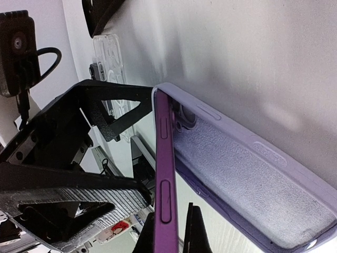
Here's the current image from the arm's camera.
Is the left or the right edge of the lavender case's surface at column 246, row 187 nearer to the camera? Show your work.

Normal (right, down, forward): (-0.79, 0.37, -0.49)
Result: the right edge

